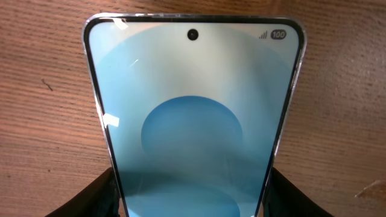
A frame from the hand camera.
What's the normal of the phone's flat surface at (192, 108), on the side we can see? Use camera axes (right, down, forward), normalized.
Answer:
(-0.01, 0.43, -0.90)
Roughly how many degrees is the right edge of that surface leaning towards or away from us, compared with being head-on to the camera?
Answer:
1° towards
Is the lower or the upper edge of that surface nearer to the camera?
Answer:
upper
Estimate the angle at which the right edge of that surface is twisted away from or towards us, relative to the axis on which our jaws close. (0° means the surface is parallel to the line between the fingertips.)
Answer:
0°
